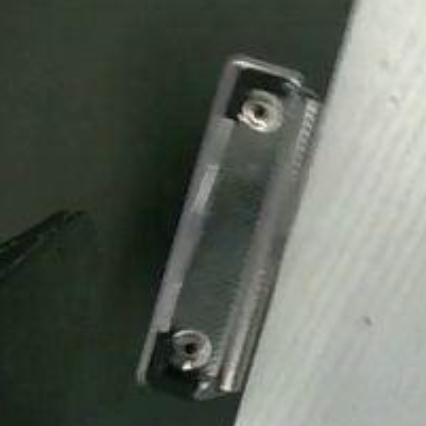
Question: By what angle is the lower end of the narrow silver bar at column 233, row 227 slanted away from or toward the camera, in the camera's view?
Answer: 7 deg away from the camera

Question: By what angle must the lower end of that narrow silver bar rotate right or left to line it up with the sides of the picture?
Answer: turn it 14 deg right

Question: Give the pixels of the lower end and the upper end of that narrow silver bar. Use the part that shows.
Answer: column 192, row 397 and column 272, row 65

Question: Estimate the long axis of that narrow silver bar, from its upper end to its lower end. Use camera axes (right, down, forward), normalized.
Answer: (-0.23, 0.97, 0.11)

